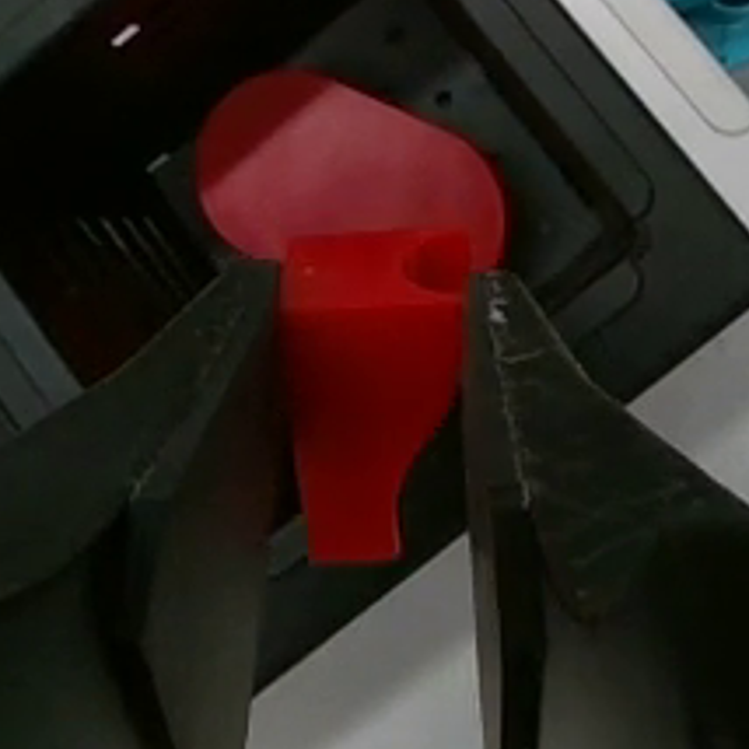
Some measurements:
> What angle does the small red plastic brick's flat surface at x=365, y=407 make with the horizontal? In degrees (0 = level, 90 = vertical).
28 deg.
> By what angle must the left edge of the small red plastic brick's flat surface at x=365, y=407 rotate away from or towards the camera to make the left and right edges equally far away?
Turn it 1 deg towards the camera.
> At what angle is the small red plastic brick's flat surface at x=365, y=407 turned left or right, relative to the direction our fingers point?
2 deg right.
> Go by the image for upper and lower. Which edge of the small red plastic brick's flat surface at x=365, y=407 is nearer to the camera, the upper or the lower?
Upper.
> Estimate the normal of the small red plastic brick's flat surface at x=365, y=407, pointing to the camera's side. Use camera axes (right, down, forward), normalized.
[-0.01, 0.56, -0.83]
